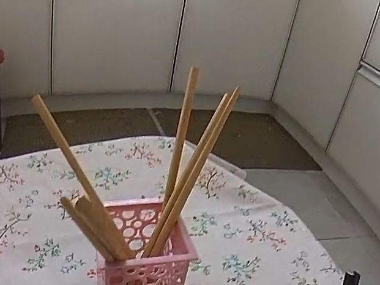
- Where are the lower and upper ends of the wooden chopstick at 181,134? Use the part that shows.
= 167,203 and 195,66
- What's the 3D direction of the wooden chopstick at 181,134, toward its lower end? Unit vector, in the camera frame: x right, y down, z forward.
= (-0.19, 0.96, -0.21)
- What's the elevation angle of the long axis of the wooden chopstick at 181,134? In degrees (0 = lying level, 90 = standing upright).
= 50 degrees
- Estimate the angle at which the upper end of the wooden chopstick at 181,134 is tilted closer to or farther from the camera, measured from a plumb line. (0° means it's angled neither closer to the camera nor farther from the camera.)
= 40 degrees farther from the camera
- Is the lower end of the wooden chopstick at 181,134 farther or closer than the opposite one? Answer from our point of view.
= Closer
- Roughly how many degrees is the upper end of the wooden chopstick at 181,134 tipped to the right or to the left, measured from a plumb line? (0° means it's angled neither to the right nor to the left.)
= 2 degrees to the right
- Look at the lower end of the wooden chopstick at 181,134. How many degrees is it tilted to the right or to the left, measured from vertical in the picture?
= 11 degrees to the left
